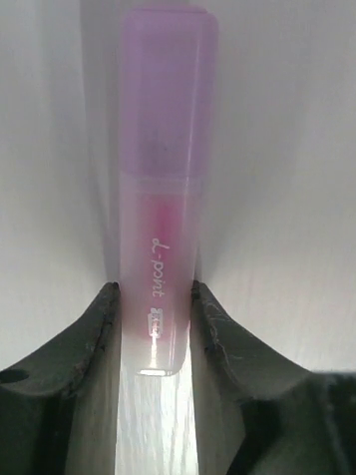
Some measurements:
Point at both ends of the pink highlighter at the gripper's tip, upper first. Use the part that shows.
(167, 6) and (156, 375)

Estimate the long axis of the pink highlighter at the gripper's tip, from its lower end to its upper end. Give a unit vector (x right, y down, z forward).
(0.04, -0.90, -0.44)

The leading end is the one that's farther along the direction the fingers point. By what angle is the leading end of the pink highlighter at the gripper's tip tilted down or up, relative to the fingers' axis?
66 degrees up.

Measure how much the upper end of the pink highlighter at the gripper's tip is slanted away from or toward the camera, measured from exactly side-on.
25 degrees toward the camera.

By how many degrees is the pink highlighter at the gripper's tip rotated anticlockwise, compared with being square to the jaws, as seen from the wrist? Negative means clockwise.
-2

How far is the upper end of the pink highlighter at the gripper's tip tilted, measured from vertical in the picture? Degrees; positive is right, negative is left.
2

